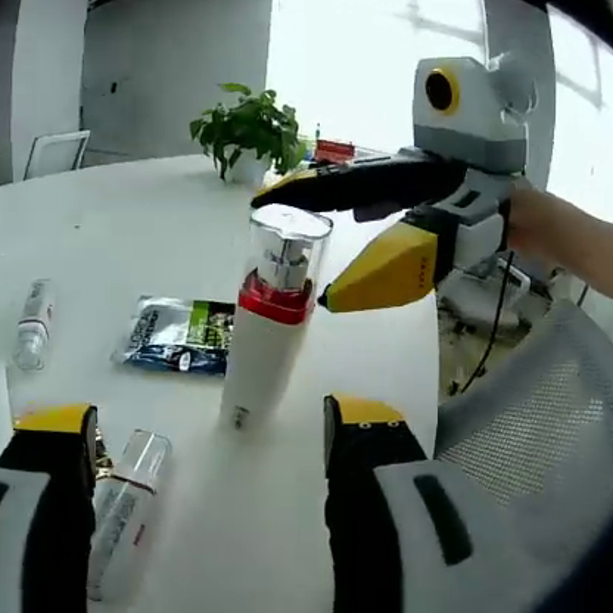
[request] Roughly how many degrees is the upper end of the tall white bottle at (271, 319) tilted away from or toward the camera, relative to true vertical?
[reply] Away from the camera by 4 degrees.
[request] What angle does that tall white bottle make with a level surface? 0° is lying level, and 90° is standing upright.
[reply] 86 degrees.
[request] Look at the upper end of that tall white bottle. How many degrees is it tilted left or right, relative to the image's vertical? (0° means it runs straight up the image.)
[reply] Right by 14 degrees.
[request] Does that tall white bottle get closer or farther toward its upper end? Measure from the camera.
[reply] Closer.
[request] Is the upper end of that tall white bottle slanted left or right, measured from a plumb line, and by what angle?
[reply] Right by 1 degree.
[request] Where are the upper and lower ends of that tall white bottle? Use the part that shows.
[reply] (296, 207) and (239, 430)
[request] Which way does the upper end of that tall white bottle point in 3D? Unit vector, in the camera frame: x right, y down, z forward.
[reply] x=0.24, y=-0.85, z=-0.46
